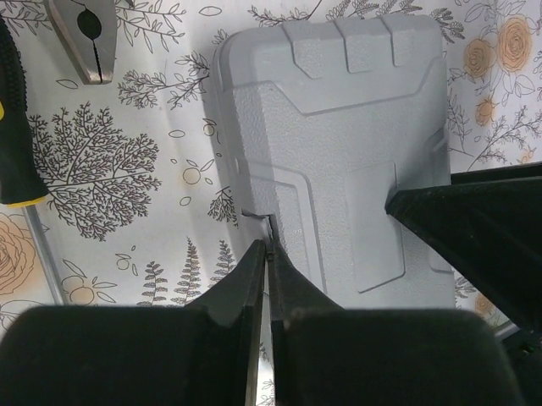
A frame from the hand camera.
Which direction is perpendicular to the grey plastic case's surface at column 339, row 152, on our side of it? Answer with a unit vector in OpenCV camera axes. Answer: x=0.37, y=0.16, z=-0.91
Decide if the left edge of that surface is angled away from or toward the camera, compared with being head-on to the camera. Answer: toward
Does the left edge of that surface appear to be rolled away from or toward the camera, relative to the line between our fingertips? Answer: toward
